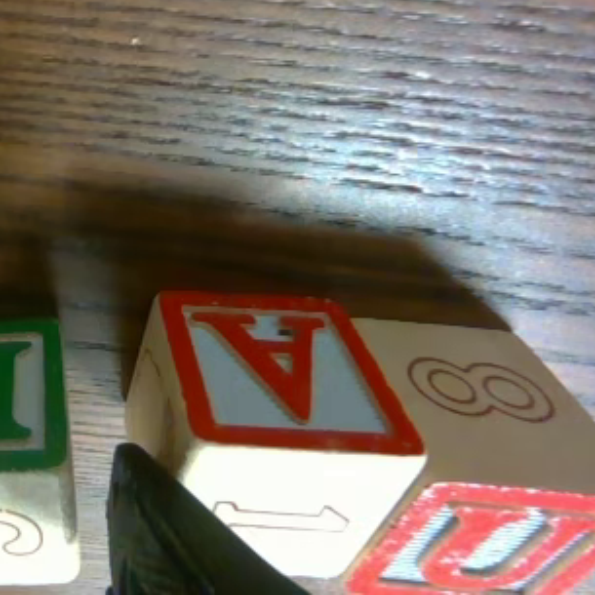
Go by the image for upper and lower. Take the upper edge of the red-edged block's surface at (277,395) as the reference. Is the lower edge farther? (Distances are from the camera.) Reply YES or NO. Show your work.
Normal (right, down, forward): x=0.29, y=-0.75, z=-0.60
Result: NO
